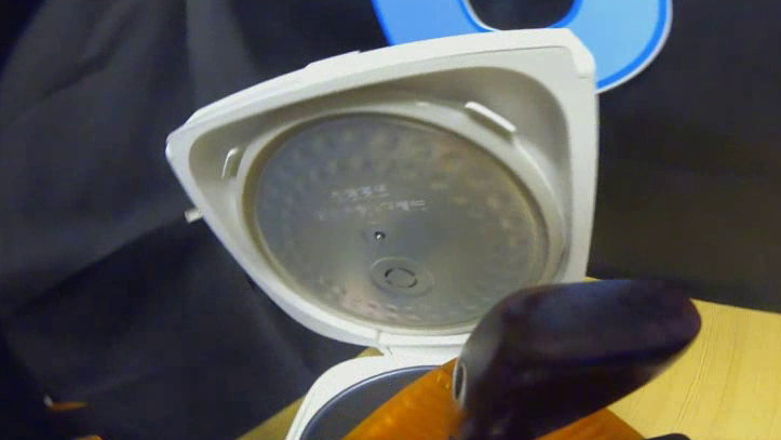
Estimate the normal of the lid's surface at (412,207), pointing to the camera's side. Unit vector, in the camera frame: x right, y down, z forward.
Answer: x=-0.20, y=0.65, z=-0.73
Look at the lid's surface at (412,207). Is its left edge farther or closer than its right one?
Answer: Farther.
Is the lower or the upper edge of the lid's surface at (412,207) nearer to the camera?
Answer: Upper.
